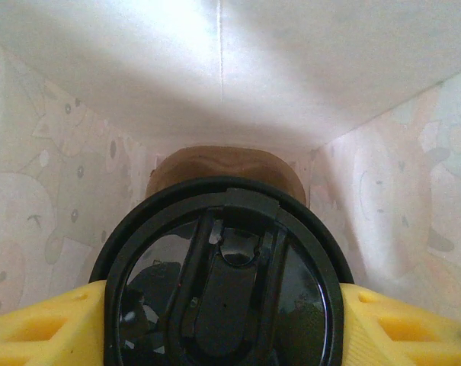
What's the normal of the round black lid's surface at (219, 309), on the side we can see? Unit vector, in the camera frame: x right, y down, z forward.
(0.03, -0.20, -0.98)
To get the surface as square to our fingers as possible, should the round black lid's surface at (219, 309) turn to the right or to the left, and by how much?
0 degrees
